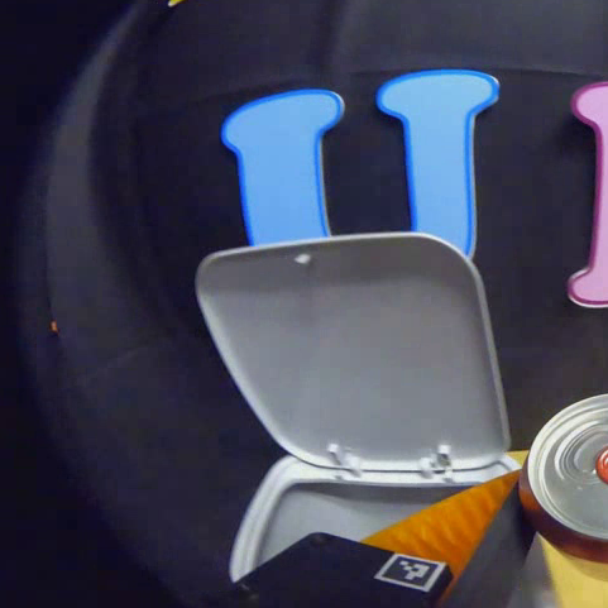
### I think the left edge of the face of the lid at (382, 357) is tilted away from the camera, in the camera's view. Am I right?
yes

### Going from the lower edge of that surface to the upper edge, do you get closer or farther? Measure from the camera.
closer

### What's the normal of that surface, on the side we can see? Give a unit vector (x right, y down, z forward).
x=-0.45, y=0.47, z=-0.76

